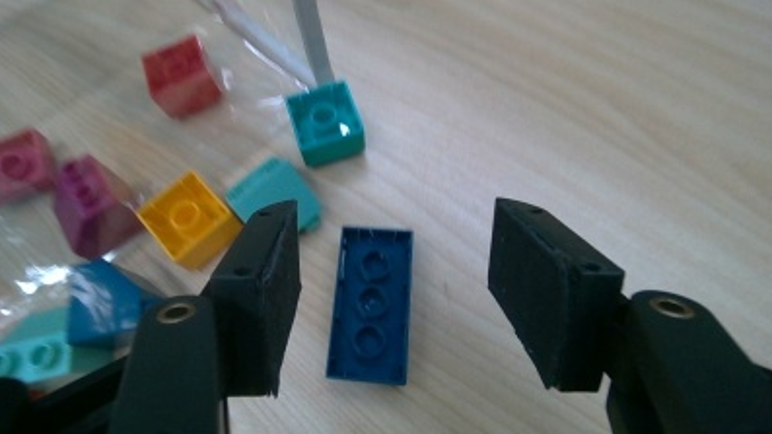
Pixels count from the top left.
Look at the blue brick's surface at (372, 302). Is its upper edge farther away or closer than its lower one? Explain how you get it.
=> Normal (right, down, forward): (0.00, -0.35, -0.94)
Result: Farther away.
